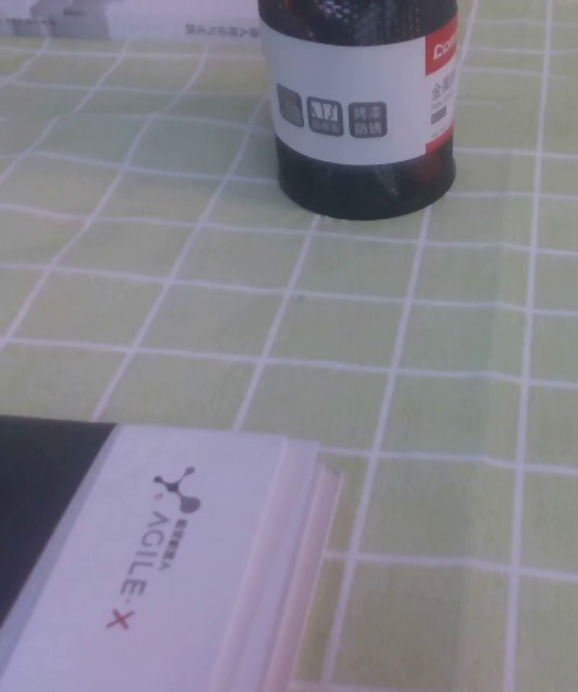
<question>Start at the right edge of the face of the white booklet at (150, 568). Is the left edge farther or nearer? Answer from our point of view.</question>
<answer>farther</answer>
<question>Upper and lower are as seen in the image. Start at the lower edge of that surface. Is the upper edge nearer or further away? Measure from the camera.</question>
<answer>further away</answer>
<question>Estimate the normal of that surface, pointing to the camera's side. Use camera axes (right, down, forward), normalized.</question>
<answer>[-0.11, -0.74, -0.66]</answer>
